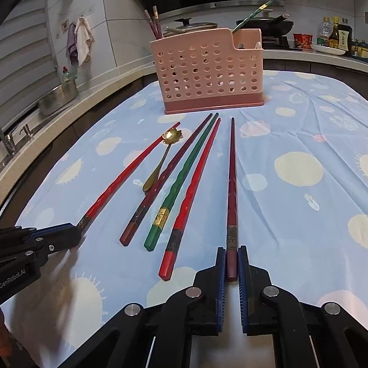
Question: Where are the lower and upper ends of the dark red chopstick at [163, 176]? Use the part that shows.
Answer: [122, 244] and [212, 113]

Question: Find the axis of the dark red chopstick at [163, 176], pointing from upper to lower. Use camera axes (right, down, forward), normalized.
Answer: x=-0.39, y=0.67, z=-0.63

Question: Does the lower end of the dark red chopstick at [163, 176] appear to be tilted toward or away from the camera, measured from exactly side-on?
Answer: toward

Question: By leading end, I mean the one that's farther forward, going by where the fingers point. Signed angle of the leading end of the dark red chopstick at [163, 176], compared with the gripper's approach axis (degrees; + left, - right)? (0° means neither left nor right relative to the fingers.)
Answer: -17

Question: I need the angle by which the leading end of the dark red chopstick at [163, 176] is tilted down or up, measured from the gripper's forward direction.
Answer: 35° up

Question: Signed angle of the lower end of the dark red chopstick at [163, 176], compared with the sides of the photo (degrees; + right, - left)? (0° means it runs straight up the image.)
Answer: -34

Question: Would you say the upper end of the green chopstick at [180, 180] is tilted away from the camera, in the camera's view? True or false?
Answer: true

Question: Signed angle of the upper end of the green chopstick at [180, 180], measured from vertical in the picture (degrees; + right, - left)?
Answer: 27

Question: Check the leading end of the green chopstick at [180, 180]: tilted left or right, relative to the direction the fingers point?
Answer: right

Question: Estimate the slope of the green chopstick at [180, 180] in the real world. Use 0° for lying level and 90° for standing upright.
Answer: 1°

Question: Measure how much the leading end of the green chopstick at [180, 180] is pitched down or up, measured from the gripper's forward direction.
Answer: 34° up

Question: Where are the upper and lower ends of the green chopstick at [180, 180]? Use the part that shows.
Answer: [217, 113] and [147, 250]

